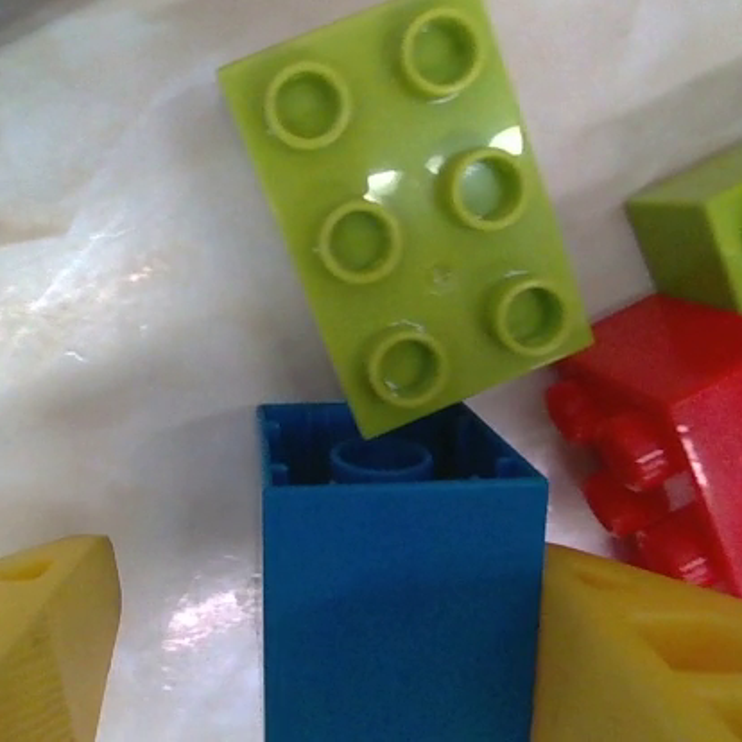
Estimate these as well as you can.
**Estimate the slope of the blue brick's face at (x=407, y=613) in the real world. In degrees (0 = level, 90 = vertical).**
2°.

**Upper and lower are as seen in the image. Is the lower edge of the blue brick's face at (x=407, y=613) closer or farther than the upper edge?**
Farther.

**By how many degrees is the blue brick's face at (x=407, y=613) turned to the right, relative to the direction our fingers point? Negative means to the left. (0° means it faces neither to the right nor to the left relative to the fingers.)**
4

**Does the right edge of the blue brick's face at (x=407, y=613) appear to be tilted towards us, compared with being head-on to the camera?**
Nope.

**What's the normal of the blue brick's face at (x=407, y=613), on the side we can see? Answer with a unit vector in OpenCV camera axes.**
x=0.15, y=0.22, z=-0.97

